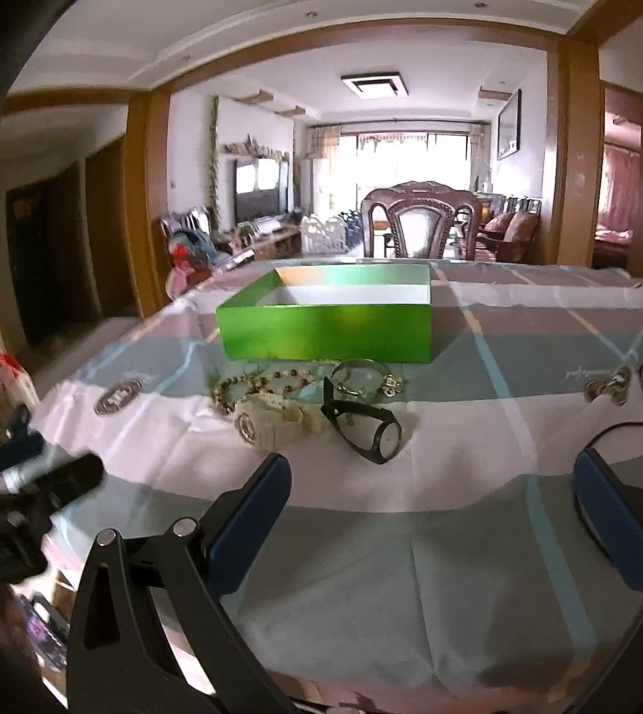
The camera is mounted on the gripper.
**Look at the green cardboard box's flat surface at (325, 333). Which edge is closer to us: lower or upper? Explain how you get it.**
Normal (right, down, forward): x=-0.25, y=0.49, z=-0.84
Result: Upper.

